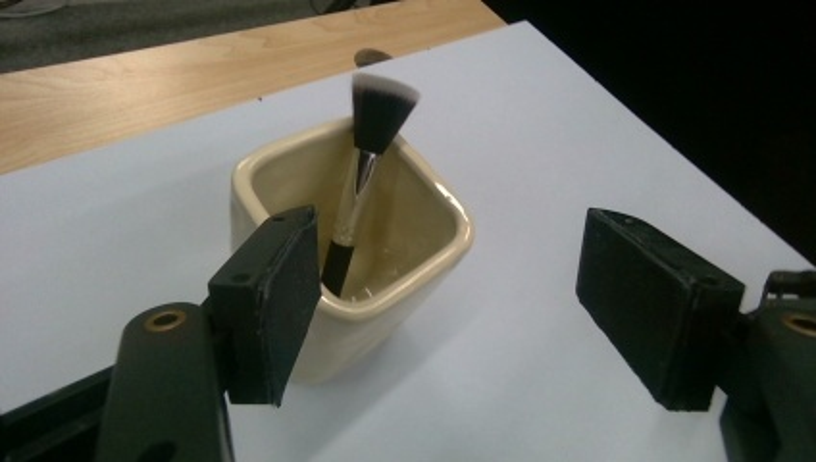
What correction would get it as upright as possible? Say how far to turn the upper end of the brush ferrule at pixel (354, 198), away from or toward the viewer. turn it toward the viewer by 35°
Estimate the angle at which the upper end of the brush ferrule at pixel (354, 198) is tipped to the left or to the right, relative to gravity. to the left by 4°
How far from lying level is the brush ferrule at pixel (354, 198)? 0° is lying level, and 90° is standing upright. 55°
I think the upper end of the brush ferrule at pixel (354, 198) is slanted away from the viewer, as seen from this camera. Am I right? no
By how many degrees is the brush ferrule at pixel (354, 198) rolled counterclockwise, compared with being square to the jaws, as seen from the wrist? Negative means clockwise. -19
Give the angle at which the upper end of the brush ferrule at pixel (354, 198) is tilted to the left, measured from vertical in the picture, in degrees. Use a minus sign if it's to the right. -17
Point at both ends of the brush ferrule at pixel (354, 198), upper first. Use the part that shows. (368, 151) and (340, 244)
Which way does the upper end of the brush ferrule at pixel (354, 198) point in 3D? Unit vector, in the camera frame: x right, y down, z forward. x=0.32, y=-0.89, z=-0.33
